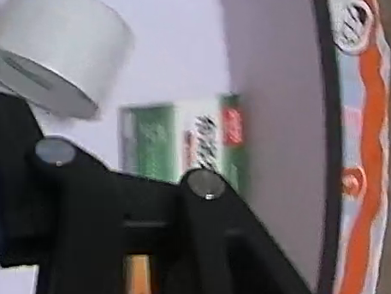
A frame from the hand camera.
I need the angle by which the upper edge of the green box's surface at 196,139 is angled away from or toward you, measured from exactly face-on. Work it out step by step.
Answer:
Normal (right, down, forward): x=0.56, y=-0.05, z=-0.83
Result: 5 degrees away
